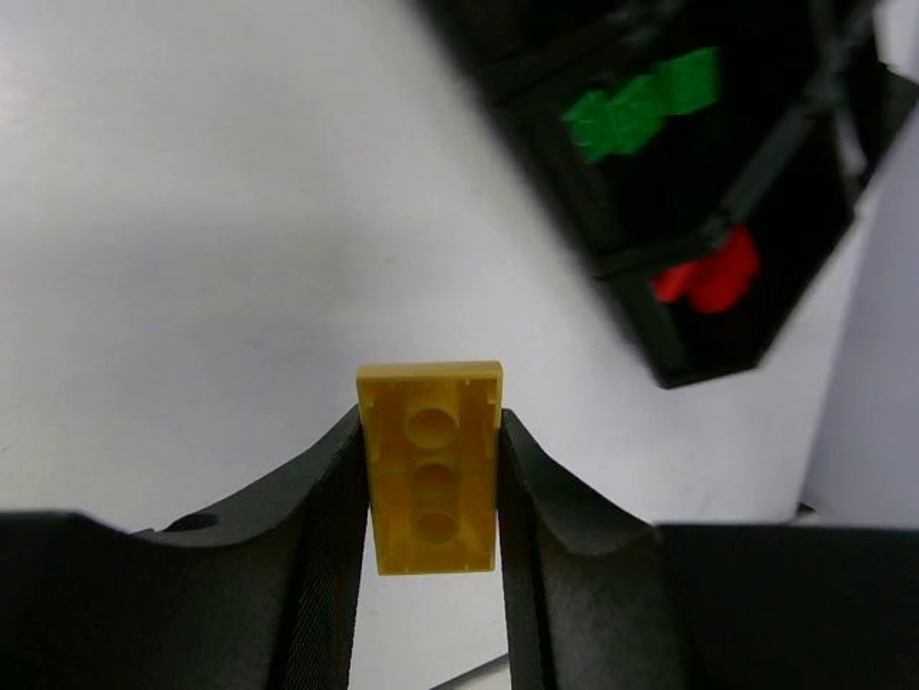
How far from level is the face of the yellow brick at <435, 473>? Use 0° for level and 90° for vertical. 33 degrees.
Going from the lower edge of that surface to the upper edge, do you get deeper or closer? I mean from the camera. Closer.
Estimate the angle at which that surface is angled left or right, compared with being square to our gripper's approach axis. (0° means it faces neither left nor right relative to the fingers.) Right by 5 degrees.
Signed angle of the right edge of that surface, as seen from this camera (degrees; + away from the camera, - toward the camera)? 2
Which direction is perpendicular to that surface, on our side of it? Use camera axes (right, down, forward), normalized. x=0.06, y=0.42, z=-0.91
